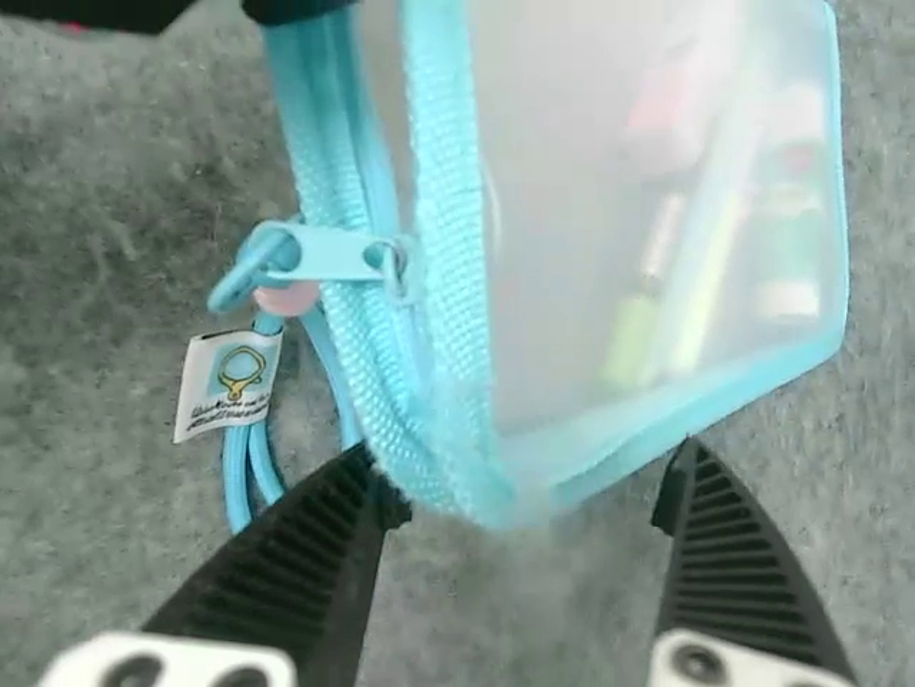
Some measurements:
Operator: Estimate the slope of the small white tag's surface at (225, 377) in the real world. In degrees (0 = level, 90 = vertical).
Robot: 23°.
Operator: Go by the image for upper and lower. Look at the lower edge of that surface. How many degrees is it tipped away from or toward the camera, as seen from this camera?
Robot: Away by 21°.
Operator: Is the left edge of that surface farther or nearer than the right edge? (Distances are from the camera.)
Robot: Nearer.
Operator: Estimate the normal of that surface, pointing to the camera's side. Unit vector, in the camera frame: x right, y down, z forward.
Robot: (0.46, 0.31, -0.83)
